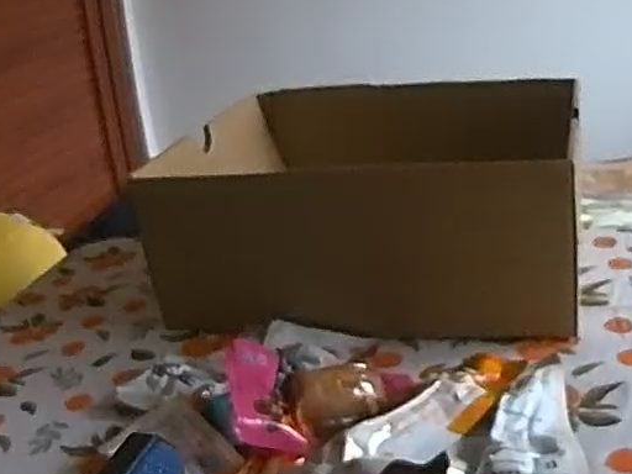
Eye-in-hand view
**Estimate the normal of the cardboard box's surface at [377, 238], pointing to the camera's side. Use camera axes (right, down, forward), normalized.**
[-0.31, 0.44, -0.84]

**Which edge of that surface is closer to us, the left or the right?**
the right edge

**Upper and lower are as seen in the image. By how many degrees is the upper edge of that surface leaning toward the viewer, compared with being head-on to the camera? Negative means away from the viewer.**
27

